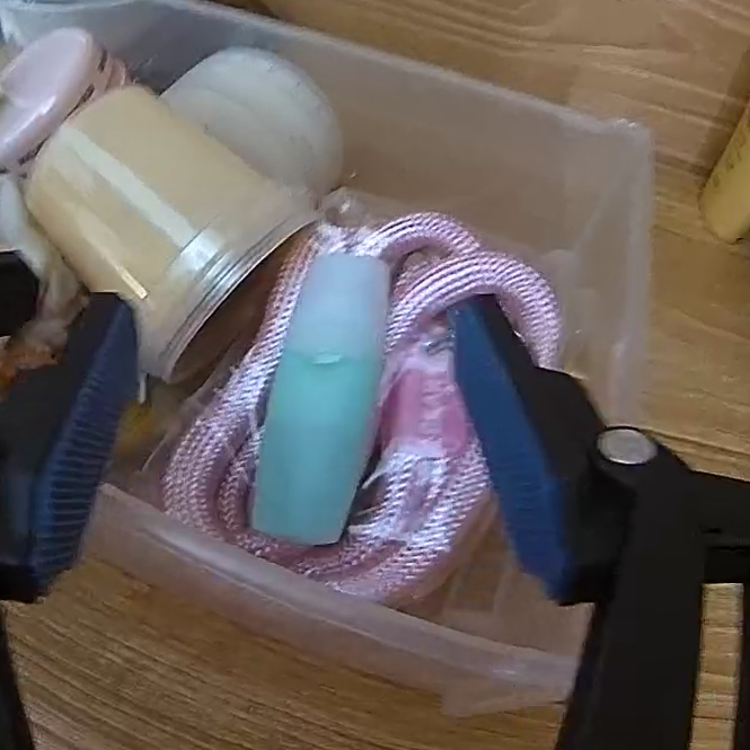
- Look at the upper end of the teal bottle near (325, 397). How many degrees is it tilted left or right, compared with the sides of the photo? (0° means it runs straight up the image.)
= 12 degrees right
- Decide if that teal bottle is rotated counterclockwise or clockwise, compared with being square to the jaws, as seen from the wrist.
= clockwise
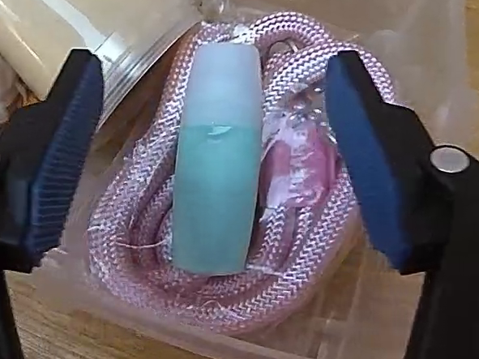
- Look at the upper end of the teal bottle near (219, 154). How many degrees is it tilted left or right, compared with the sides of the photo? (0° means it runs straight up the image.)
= 3 degrees right
